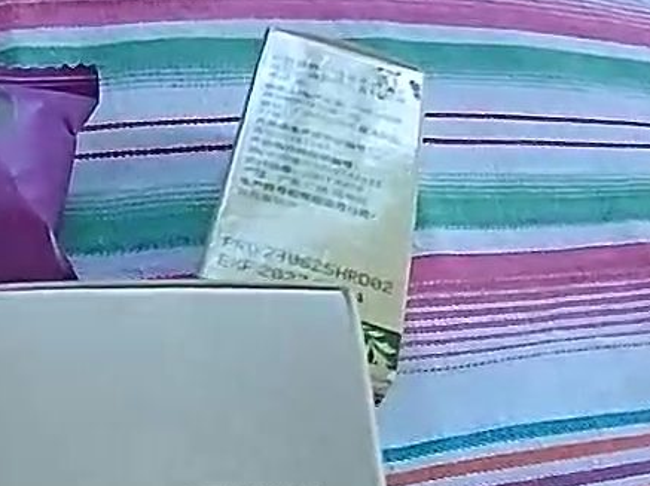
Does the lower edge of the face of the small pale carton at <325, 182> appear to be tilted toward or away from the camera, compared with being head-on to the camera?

toward the camera

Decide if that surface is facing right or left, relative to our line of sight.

right

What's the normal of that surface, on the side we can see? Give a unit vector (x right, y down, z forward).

[0.24, -0.62, -0.75]

